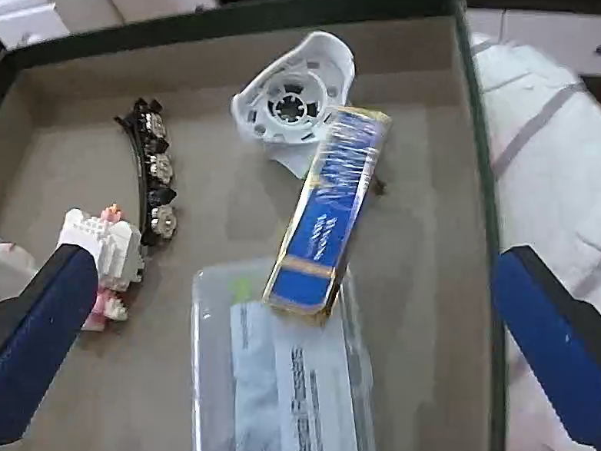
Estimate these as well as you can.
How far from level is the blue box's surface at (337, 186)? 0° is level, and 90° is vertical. 13°
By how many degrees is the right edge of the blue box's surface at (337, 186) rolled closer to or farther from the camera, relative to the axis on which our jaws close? closer to the camera by 1°
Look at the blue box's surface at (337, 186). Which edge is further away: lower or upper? the upper edge
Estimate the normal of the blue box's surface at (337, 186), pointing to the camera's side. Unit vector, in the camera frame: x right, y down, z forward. x=0.00, y=-0.44, z=-0.90
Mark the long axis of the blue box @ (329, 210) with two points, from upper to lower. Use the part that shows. (362, 105) and (293, 313)
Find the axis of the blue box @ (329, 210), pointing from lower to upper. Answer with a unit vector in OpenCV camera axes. x=0.31, y=-0.86, z=0.40
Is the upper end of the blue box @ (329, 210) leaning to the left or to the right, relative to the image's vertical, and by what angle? to the right by 18°
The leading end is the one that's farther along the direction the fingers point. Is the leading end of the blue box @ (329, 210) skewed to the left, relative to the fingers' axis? no
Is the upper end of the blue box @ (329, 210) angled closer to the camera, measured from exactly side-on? no
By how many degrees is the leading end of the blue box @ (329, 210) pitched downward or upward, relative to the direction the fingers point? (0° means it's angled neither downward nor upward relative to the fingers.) upward by 38°
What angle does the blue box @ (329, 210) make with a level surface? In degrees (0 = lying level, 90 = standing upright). 3°
